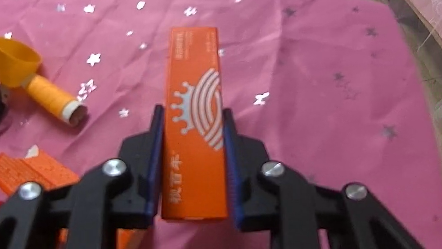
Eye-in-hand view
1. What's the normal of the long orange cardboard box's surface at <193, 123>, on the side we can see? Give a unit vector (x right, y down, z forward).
[0.07, -0.36, -0.93]
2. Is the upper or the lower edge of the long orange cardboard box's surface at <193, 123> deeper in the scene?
Upper.
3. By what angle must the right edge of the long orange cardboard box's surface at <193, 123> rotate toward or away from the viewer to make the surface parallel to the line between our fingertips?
Turn it away from the viewer by 1°.
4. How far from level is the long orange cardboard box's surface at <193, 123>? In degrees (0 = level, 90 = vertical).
8°.
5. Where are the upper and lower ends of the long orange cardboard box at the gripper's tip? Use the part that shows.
<195, 26> and <192, 220>
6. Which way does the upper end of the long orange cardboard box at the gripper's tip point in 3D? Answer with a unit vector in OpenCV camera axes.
[-0.03, -0.93, 0.36]
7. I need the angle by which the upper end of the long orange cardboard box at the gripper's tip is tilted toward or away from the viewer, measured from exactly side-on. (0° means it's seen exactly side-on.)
Away by 24°.
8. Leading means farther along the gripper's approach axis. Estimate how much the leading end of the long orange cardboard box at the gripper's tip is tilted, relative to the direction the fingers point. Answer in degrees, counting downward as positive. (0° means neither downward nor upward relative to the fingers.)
-39
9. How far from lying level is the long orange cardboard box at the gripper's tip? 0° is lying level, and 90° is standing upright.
7°.
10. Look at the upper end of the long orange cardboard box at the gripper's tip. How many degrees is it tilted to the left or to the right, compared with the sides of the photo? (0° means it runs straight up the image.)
Right by 1°.
